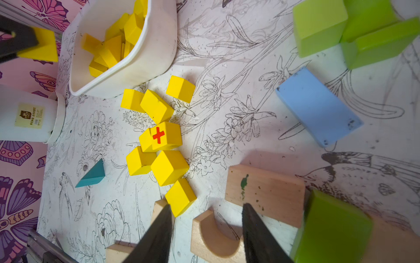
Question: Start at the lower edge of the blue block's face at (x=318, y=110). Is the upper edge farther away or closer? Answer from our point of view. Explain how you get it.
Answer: Normal (right, down, forward): (-0.50, -0.11, -0.86)
Result: farther away

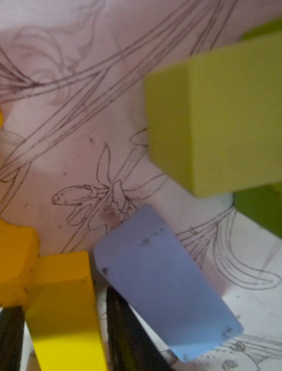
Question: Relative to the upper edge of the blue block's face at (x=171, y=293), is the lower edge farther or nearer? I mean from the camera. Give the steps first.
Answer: Normal (right, down, forward): (0.30, 0.34, -0.89)
Result: farther

